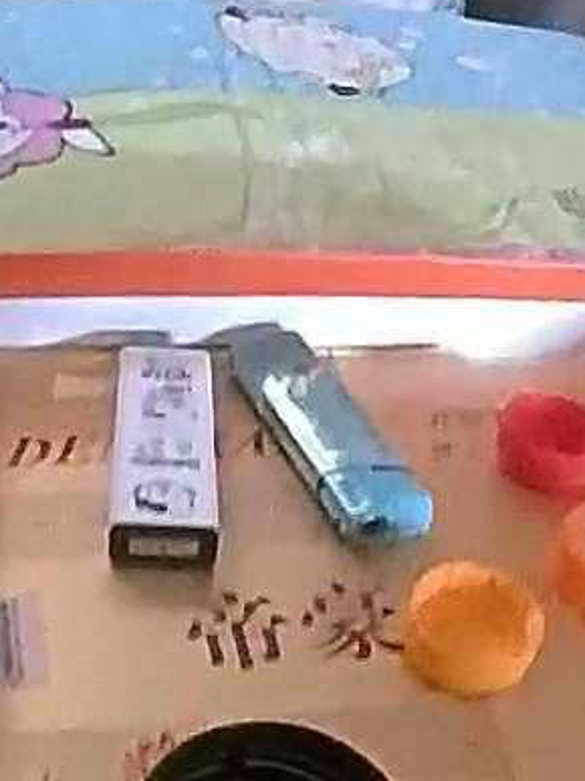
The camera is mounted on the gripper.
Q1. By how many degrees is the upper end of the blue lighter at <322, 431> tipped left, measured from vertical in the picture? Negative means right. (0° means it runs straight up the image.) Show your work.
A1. Ends: upper <234, 316>; lower <410, 547>
Result: 37

